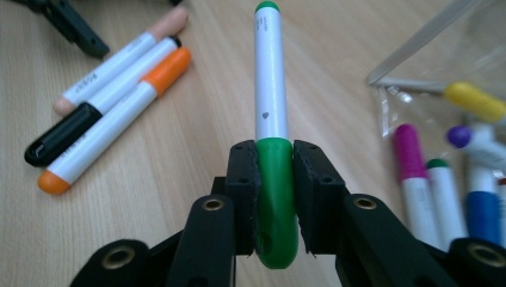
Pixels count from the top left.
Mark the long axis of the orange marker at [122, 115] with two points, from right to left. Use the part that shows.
[188, 51] and [43, 190]

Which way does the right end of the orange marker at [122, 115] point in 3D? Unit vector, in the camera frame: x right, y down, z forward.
x=0.47, y=-0.74, z=0.49

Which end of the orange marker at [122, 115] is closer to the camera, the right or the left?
the left end

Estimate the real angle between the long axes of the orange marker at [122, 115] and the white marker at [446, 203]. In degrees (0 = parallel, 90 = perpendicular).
18 degrees

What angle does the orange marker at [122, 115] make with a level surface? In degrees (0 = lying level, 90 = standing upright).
0 degrees

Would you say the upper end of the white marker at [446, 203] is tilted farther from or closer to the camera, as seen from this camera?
farther from the camera

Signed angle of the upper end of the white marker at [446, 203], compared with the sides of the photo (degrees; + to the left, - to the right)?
13

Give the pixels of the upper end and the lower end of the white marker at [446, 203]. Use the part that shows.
[436, 159] and [457, 251]

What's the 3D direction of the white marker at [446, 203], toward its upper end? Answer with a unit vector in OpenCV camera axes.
x=0.17, y=-0.84, z=0.52

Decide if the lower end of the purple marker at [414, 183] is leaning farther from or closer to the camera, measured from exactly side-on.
closer to the camera

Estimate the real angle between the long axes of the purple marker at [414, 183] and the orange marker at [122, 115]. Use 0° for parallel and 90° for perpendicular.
20 degrees

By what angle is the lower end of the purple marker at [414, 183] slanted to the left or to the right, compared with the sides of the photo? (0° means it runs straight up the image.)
to the right by 10 degrees

